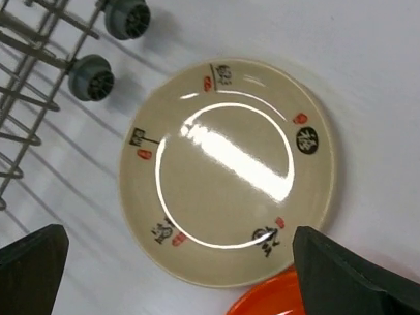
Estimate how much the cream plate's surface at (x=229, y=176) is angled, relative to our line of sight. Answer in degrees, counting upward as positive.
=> 5
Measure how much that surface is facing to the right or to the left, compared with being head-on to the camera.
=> 19 degrees to the left
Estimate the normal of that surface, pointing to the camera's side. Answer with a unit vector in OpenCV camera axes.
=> x=-0.36, y=-0.12, z=-0.92
